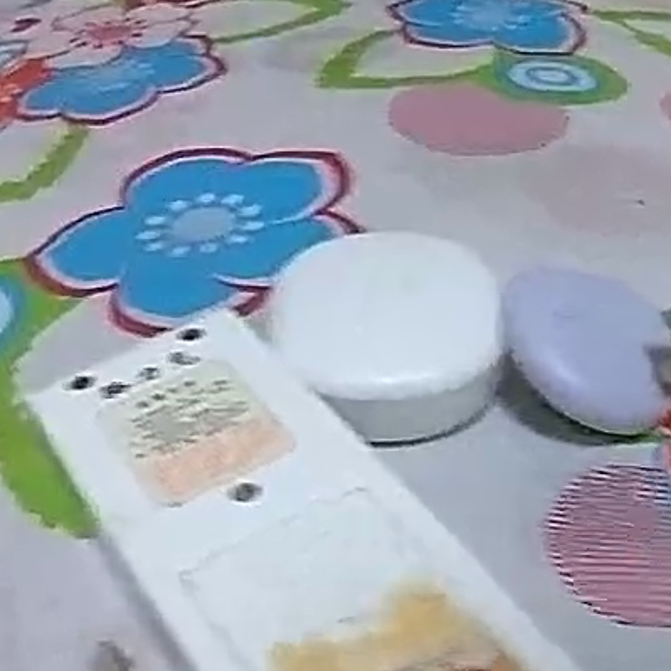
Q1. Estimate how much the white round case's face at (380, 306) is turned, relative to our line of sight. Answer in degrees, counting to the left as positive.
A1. 2

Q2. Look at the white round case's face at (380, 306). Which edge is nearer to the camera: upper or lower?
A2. Lower

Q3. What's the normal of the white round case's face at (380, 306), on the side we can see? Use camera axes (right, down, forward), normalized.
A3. (-0.05, -0.78, -0.62)

